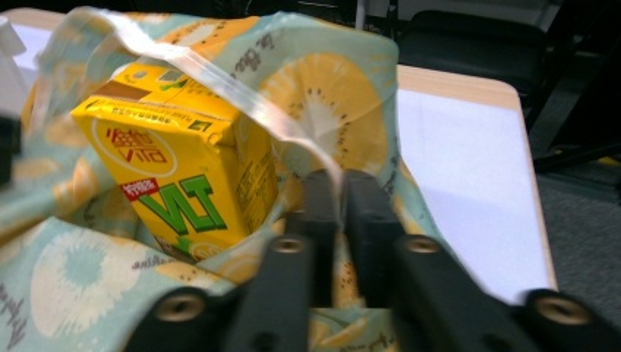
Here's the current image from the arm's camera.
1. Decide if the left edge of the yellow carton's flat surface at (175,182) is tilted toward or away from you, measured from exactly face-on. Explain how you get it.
Normal (right, down, forward): [-0.27, 0.63, -0.72]
Result: Away
